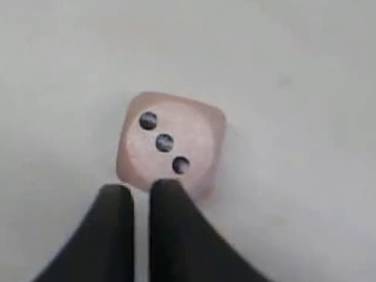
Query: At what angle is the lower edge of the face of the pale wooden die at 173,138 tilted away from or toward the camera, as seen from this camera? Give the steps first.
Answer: Normal (right, down, forward): x=-0.02, y=-0.22, z=-0.97
Result: 13 deg toward
